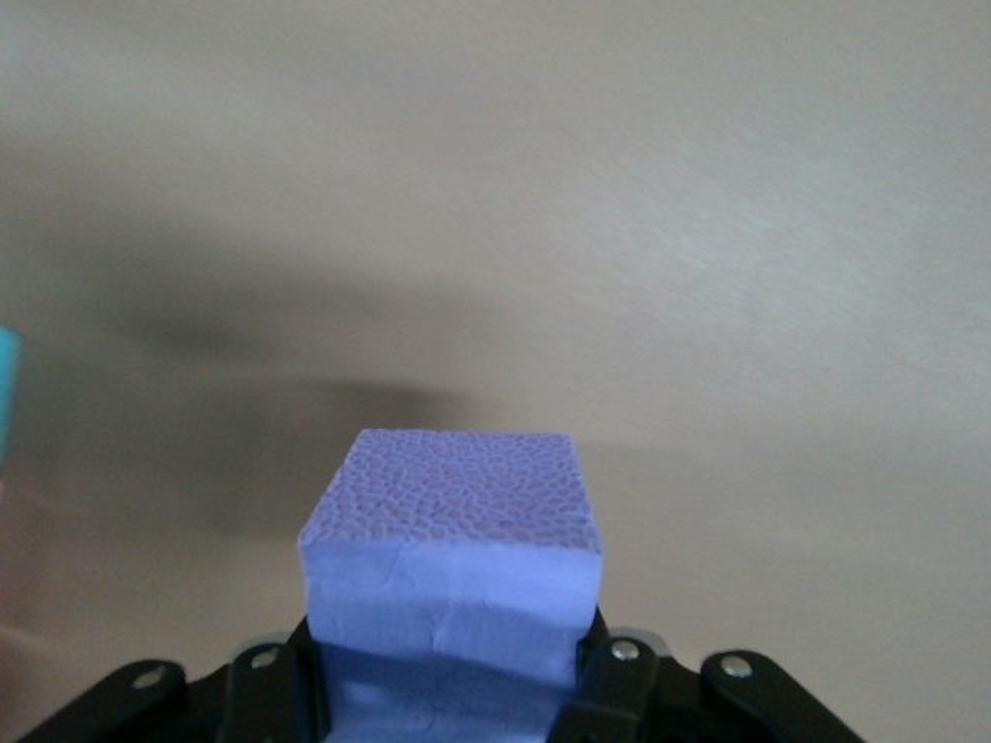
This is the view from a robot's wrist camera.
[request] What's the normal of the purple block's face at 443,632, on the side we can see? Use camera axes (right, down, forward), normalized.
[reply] (0.03, 0.22, -0.97)
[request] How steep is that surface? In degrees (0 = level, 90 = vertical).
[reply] 4 degrees
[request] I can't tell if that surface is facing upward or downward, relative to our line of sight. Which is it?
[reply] down
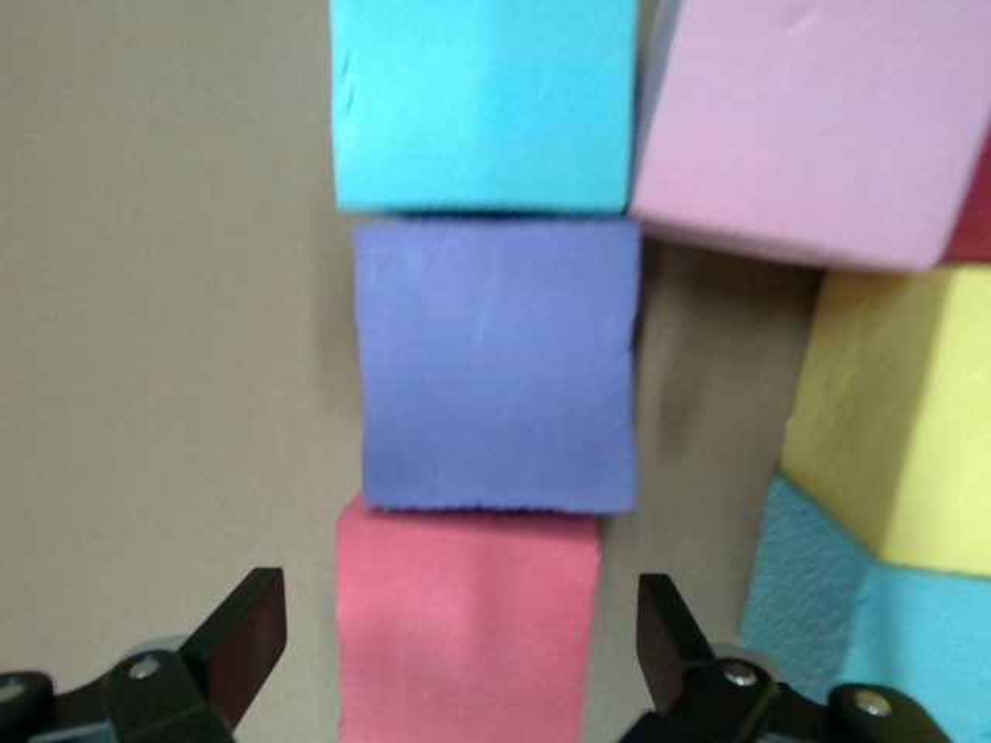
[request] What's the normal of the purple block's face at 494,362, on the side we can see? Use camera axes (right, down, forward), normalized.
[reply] (-0.09, 0.17, -0.98)
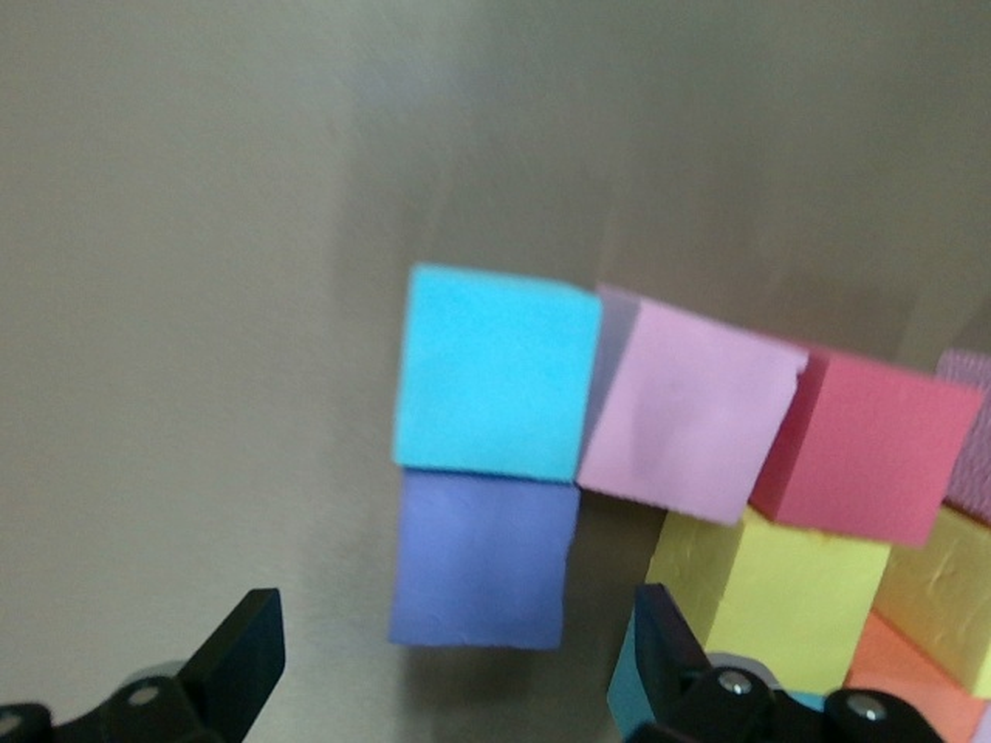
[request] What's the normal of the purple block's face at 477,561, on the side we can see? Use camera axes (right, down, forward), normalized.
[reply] (0.08, 0.12, -0.99)
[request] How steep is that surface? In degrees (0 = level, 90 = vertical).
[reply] 6 degrees
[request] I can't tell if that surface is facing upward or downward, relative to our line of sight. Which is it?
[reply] down
